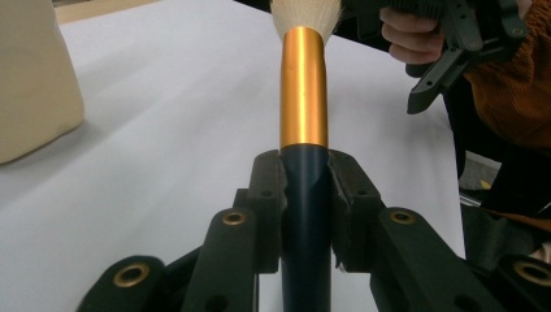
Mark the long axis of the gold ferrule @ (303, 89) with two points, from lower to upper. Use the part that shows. (303, 147) and (302, 27)
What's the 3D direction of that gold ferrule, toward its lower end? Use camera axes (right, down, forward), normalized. [-0.02, 0.98, -0.22]
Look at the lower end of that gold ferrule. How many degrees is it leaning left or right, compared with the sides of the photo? 0 degrees
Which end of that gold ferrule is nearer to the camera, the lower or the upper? the lower end
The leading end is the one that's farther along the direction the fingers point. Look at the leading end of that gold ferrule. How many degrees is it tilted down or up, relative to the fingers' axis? 60 degrees up
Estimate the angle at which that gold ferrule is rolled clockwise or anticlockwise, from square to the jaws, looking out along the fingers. 1 degree clockwise
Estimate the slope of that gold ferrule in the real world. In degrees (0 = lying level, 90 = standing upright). 34 degrees
